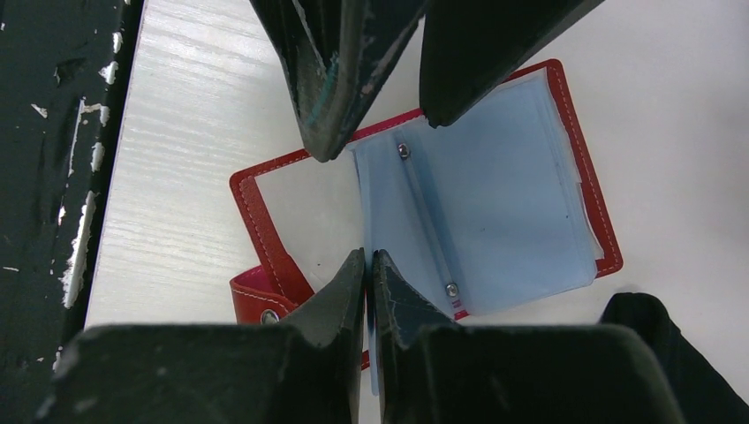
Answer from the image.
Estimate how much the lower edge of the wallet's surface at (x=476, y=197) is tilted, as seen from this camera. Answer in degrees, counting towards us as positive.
-3
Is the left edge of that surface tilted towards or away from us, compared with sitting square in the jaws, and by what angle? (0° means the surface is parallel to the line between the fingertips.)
0 degrees
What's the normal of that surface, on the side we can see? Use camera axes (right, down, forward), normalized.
(0.00, 0.08, -1.00)
